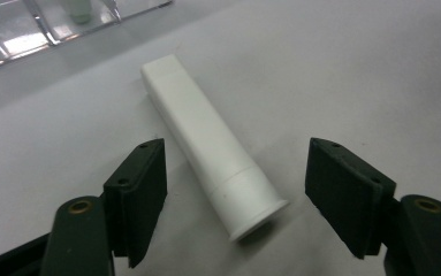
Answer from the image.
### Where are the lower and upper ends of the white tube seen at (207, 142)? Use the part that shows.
(262, 223) and (152, 60)

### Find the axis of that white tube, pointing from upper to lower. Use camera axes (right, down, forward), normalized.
[0.52, 0.74, -0.41]

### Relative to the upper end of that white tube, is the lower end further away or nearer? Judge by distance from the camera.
Nearer

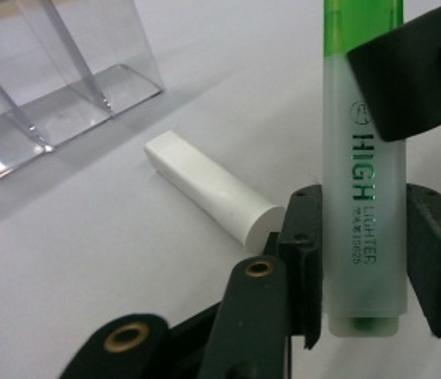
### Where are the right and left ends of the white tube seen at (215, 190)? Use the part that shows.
(273, 236) and (150, 139)

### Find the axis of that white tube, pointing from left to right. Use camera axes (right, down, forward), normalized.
[0.59, 0.48, -0.65]

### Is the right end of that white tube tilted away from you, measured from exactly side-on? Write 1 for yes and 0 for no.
0

